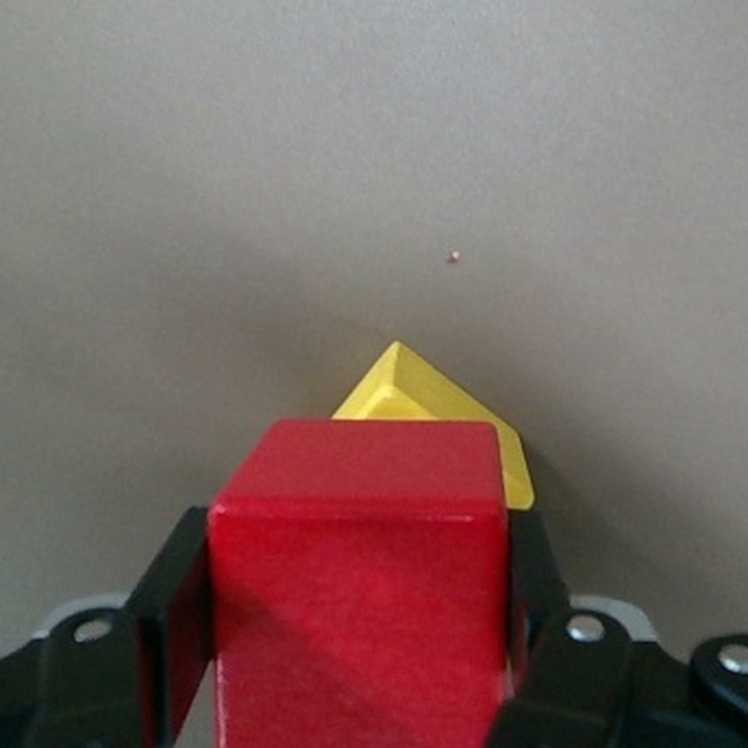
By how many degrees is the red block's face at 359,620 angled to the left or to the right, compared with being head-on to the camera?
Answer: 8° to the left
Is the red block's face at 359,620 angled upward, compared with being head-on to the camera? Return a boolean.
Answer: false
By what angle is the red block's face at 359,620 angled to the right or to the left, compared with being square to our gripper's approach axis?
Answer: 4° to the left
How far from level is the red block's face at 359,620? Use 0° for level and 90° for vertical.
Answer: 4°
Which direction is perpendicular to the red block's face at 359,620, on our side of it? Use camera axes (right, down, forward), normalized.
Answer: (-0.11, 0.22, -0.97)
